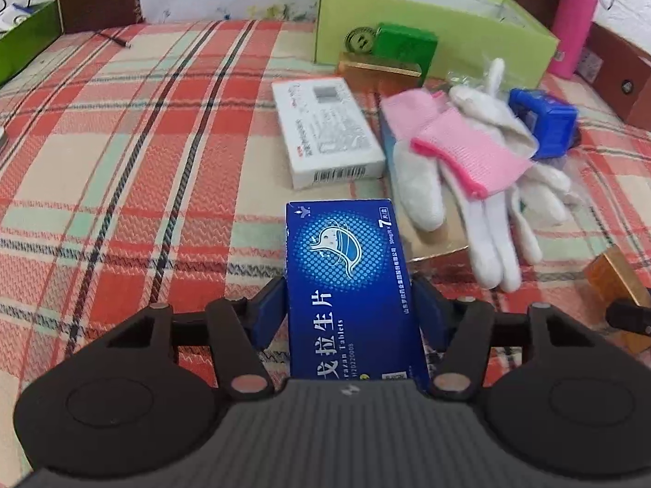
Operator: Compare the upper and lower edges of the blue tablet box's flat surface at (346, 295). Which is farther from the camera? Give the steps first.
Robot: Normal (right, down, forward): [0.00, -0.48, -0.87]
Result: Upper
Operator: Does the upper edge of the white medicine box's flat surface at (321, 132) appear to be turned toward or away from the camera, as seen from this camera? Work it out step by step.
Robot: Normal (right, down, forward): [0.08, -0.52, -0.85]
Result: Away
